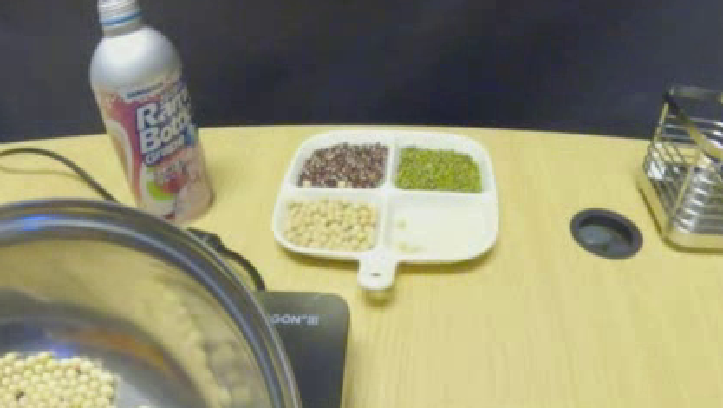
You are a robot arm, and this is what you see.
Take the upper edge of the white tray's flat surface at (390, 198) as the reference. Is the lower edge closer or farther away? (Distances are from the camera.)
Closer
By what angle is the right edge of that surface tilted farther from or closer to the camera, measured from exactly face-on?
6 deg closer
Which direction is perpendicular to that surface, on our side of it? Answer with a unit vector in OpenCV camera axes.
(-0.10, -0.78, -0.62)
